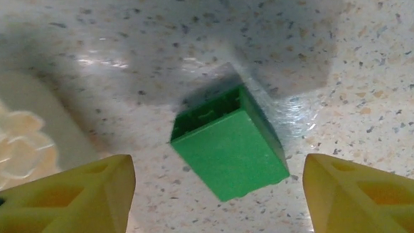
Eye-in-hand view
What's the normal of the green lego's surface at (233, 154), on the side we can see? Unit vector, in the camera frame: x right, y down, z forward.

[-0.03, 0.61, -0.79]

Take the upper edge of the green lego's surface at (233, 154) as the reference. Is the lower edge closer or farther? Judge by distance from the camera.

Farther

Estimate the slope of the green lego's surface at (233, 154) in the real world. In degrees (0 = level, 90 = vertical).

1°

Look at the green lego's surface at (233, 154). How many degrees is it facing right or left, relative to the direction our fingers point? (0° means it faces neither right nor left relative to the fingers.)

0°

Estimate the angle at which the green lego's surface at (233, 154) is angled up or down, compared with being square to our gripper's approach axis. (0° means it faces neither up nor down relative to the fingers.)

1° down

